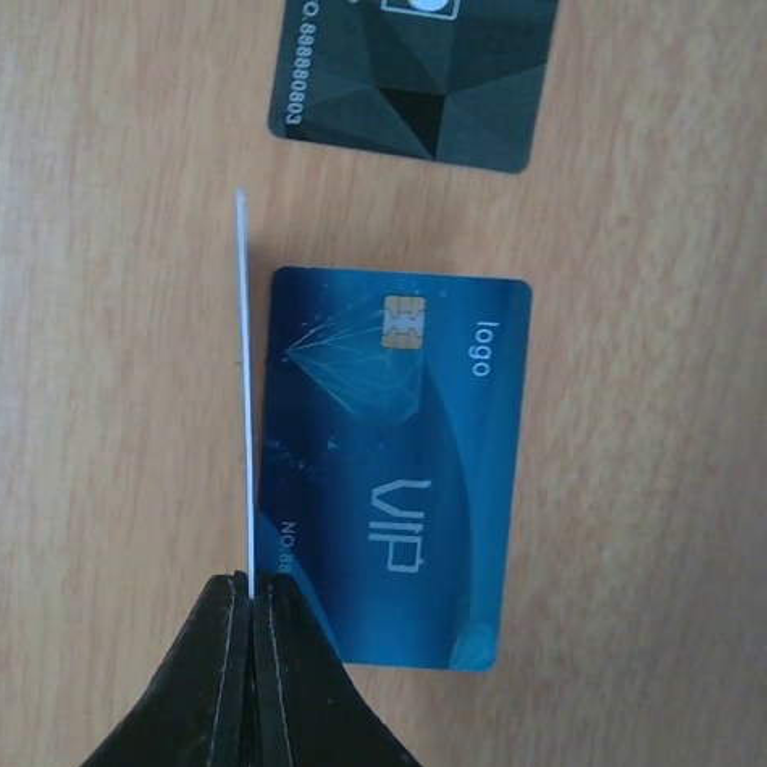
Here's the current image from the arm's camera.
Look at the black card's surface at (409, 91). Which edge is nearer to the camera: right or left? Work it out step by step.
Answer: Normal (right, down, forward): x=0.18, y=0.10, z=-0.98
Result: Left
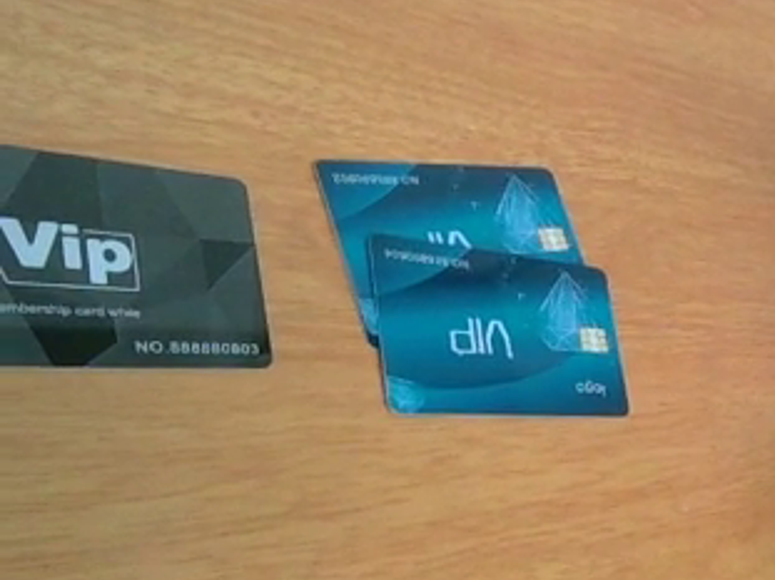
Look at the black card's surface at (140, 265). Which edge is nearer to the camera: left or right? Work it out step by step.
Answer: Normal (right, down, forward): x=0.44, y=-0.40, z=-0.80
Result: Left
